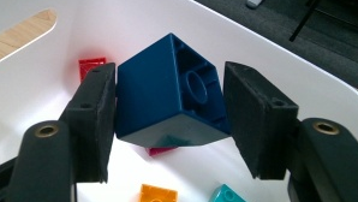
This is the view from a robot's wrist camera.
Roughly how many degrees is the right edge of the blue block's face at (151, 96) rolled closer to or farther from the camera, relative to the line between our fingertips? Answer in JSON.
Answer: {"direction": "closer", "degrees": 37}
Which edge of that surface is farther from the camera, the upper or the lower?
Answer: the upper edge
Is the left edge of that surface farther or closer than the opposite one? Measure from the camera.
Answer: farther
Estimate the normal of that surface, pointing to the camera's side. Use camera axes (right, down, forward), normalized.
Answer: [-0.51, -0.31, -0.80]
